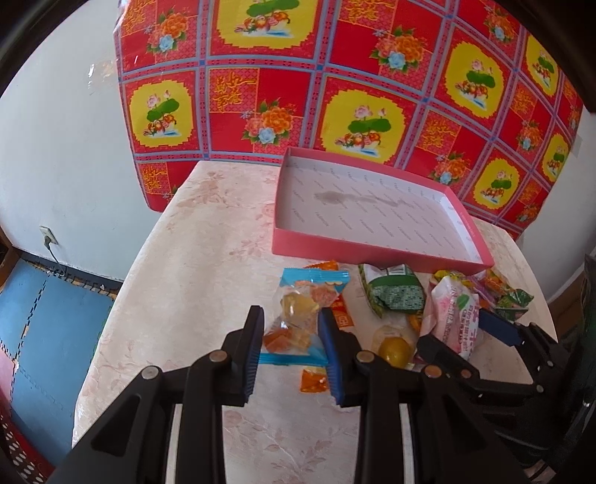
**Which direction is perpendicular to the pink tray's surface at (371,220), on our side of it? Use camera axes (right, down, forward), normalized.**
(0.16, -0.66, -0.73)

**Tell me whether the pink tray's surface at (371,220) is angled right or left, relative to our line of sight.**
right

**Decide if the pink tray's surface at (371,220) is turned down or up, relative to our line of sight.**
up

